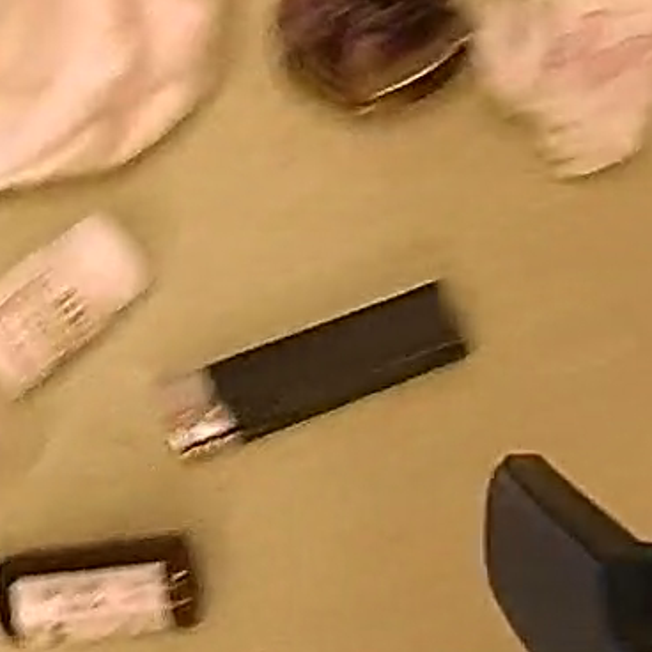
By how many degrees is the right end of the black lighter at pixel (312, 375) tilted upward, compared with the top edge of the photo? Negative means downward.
22
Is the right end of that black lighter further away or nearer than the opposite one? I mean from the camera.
further away
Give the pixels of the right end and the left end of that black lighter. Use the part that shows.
(459, 314) and (164, 433)
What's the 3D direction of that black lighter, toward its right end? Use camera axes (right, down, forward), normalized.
[0.92, -0.37, 0.16]
